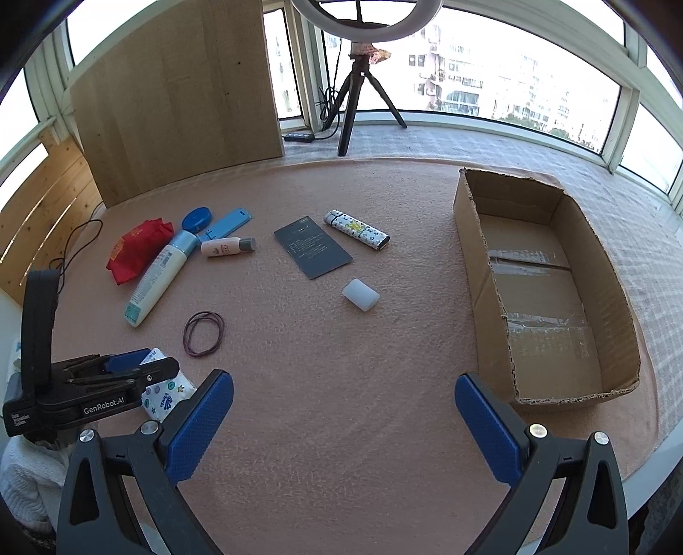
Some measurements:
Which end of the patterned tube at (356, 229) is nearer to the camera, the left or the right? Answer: the right end
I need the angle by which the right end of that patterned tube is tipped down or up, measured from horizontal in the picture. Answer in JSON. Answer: {"direction": "down", "degrees": 27}
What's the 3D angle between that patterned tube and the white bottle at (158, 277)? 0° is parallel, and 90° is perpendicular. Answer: 72 degrees
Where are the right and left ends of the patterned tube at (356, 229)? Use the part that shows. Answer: (386, 245) and (326, 213)
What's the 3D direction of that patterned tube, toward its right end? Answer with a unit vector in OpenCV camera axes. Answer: x=0.75, y=0.49, z=-0.45
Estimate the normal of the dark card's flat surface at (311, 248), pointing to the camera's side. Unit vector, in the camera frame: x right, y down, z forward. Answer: x=-0.10, y=-0.59, z=-0.80
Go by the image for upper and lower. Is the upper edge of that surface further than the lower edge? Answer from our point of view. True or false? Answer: true
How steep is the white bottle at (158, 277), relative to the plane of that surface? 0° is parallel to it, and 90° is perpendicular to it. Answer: 3 degrees
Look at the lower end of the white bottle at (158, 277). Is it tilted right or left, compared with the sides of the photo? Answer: left
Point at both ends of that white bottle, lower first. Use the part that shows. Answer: (130, 324) and (191, 232)
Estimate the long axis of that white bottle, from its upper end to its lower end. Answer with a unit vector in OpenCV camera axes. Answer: x=-0.40, y=0.78, z=-0.48
